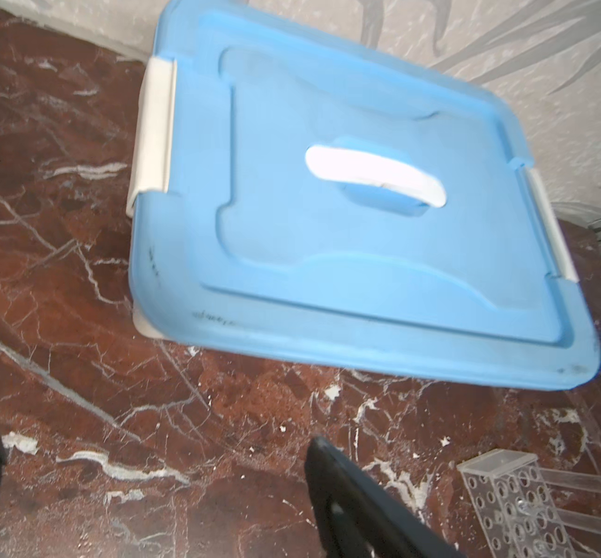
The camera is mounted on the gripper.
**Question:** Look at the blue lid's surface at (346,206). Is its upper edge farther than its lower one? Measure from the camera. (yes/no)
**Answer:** Yes.

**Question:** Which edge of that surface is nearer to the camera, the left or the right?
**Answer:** The left edge.

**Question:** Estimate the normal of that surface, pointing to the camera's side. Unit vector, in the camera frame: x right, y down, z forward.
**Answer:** x=0.60, y=-0.30, z=-0.74

